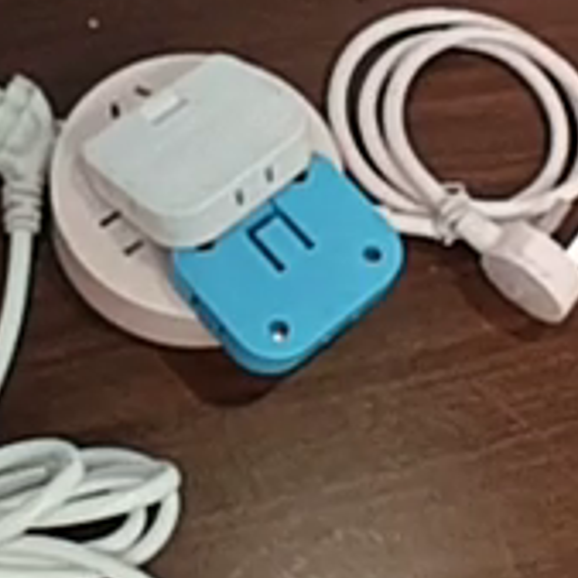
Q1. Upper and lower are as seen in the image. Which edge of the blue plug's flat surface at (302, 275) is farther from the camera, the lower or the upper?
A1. Upper.

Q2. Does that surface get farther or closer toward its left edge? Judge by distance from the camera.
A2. Closer.

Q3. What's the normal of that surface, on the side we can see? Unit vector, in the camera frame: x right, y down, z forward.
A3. [0.17, -0.36, -0.92]

